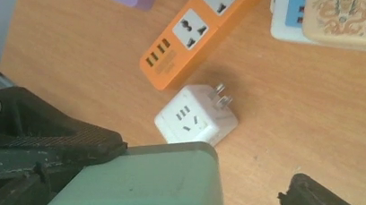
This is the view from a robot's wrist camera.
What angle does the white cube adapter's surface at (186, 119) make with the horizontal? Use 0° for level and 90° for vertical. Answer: 0 deg
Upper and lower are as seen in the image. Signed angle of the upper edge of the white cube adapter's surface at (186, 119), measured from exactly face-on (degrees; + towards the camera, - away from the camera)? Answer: 6
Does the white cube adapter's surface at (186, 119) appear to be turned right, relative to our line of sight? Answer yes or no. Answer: No
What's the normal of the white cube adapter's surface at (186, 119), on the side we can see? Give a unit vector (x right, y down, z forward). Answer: (-0.52, 0.04, -0.85)
